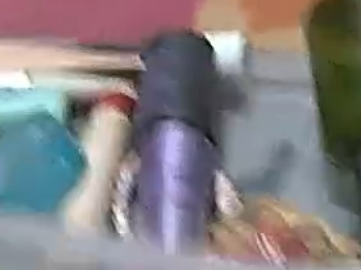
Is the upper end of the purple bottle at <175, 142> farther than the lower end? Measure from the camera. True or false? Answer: True.
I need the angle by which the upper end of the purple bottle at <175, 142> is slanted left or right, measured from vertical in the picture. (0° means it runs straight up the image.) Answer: 4° right.
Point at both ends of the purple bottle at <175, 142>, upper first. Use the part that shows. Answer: <184, 31> and <167, 253>
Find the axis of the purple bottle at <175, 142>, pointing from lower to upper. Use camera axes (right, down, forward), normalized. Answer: [0.06, -0.83, 0.55]
